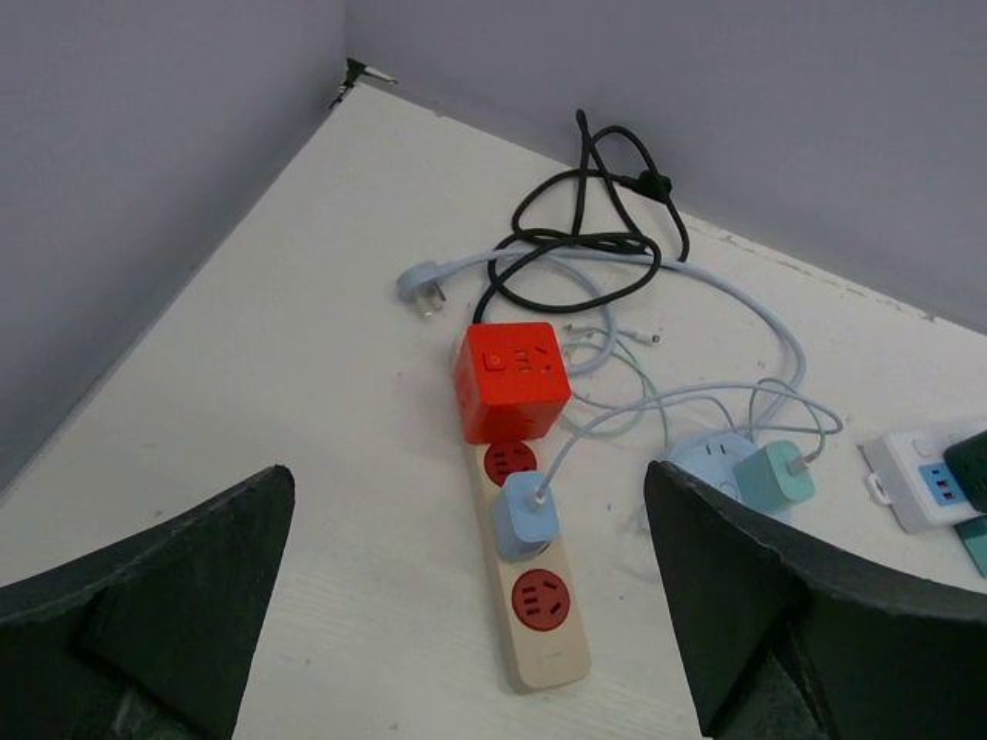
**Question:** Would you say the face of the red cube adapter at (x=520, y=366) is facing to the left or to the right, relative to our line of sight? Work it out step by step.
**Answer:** Normal (right, down, forward): x=0.16, y=-0.52, z=-0.84
Result: to the right

